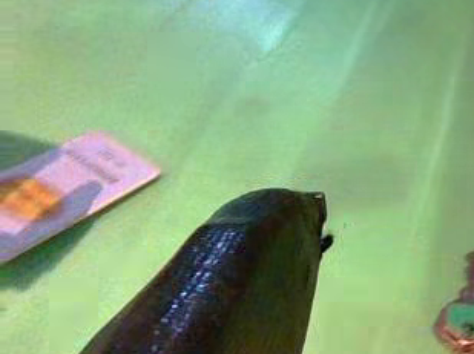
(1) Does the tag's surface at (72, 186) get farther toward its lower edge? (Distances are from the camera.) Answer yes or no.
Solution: no
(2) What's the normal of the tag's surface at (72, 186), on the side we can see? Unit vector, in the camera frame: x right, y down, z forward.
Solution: [-0.06, -0.71, -0.70]
